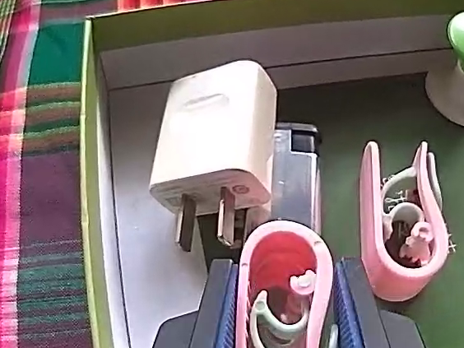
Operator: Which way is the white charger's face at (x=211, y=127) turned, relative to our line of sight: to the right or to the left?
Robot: to the left
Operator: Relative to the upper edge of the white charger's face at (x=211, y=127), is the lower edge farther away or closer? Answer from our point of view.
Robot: closer
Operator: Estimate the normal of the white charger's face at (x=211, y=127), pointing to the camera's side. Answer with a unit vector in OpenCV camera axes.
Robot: (-0.38, -0.51, -0.77)
